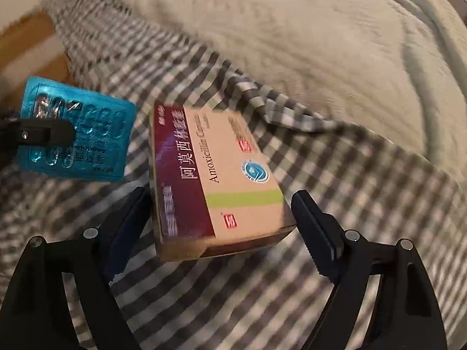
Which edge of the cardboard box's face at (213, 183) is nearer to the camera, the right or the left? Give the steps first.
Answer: Normal (right, down, forward): [0.31, -0.56, -0.77]
Result: The left edge
